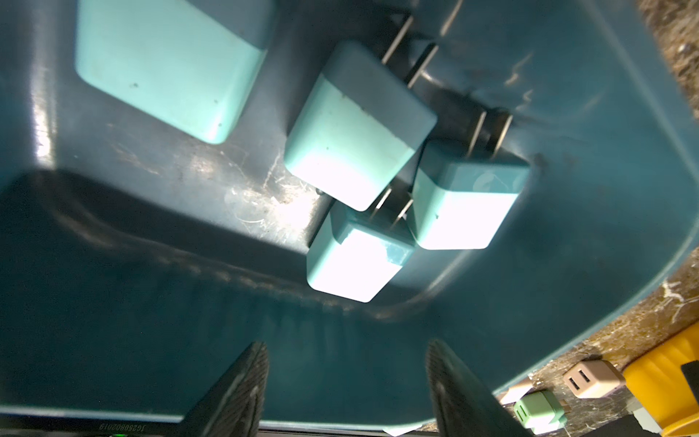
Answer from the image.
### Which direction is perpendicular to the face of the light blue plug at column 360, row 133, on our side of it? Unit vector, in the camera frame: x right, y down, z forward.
(0.14, 0.59, -0.79)

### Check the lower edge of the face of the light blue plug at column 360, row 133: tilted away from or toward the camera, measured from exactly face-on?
away

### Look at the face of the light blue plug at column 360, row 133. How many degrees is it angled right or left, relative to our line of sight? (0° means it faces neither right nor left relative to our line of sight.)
11° right

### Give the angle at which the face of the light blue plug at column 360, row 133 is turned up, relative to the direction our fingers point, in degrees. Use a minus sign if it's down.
-9

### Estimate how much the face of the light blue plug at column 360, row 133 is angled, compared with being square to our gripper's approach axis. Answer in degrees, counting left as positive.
-7

